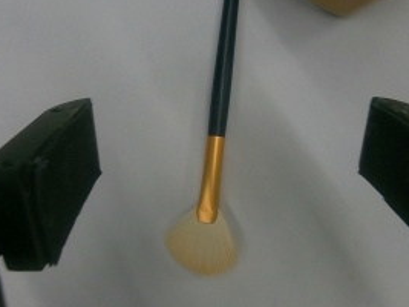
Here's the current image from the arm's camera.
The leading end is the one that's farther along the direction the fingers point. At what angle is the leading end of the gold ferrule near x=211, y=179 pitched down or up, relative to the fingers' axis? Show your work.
Ends: upper x=216, y=136; lower x=206, y=223
Axis, lower to upper (right, down, forward): x=0.11, y=-0.99, z=-0.01
Fingers: x=0.00, y=-0.39, z=0.92
Result: up by 68 degrees
